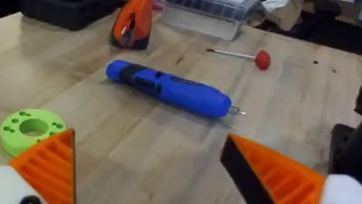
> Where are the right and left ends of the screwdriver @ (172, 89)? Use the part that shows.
(245, 115) and (107, 65)
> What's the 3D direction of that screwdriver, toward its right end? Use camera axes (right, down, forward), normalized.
x=0.91, y=0.37, z=-0.20
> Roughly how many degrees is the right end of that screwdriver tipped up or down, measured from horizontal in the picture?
down by 20 degrees
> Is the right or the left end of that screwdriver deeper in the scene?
the left end
